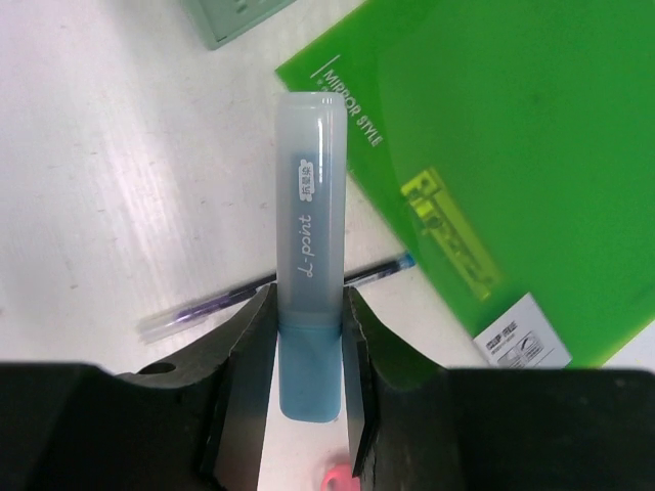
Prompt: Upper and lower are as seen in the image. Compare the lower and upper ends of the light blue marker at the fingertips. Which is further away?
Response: The lower end.

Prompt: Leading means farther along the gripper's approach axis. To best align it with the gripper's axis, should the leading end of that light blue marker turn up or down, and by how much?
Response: Turn it down by 51 deg.

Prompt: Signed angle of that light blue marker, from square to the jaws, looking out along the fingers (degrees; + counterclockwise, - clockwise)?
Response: 0

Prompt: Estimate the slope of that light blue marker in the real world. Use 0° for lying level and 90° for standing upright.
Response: 0 deg.

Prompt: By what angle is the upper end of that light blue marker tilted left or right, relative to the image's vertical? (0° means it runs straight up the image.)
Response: 0 deg.

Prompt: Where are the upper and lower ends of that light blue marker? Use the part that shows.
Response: column 310, row 92 and column 310, row 422

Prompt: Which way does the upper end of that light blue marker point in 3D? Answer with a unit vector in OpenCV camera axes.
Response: x=0.01, y=-0.98, z=-0.19

